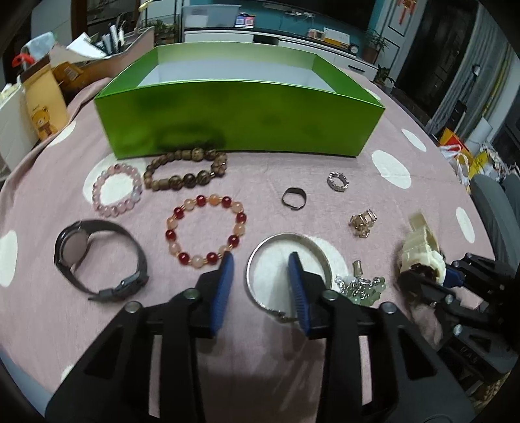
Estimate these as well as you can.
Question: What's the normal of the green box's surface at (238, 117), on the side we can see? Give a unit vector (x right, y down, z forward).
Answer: x=0.15, y=0.85, z=-0.50

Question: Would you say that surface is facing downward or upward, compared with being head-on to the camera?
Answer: down

